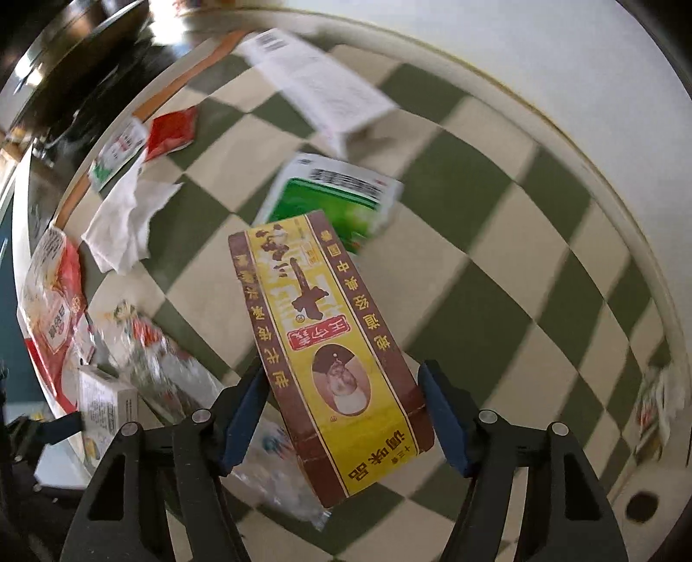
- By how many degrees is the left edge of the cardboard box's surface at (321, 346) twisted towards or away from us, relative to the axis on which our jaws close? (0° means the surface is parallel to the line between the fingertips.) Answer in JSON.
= {"direction": "towards", "degrees": 6}
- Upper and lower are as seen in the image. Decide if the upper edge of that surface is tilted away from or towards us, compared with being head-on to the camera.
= away
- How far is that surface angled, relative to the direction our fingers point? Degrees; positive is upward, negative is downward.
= 43
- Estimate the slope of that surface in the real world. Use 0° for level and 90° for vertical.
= 19°
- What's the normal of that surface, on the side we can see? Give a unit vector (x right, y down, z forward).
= (0.11, -0.49, -0.86)
